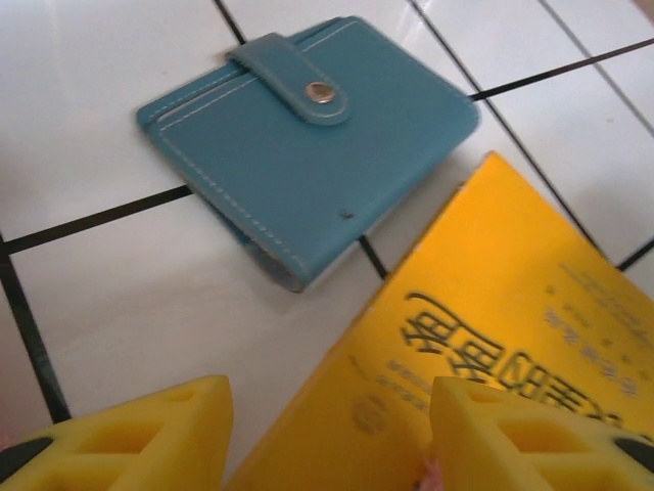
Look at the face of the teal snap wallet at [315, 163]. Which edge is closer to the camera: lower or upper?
lower
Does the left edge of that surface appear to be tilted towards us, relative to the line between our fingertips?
yes
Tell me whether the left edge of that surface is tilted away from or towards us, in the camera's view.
towards
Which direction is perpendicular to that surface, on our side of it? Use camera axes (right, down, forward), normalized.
(0.24, -0.42, -0.87)
